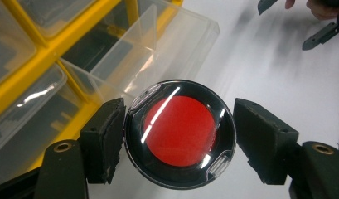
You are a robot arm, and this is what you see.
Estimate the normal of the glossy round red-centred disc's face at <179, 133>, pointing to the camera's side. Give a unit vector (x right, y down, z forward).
x=0.03, y=-0.31, z=-0.95
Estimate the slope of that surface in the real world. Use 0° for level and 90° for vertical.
10°
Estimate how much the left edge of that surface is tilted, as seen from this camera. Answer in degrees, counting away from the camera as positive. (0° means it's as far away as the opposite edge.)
-5
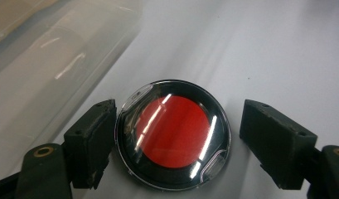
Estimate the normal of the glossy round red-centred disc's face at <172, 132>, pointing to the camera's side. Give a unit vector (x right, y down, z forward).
x=0.05, y=-0.44, z=-0.90
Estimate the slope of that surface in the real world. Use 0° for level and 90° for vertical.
2°
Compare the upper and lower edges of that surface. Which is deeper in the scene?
the upper edge
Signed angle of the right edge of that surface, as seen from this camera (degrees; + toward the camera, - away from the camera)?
-4
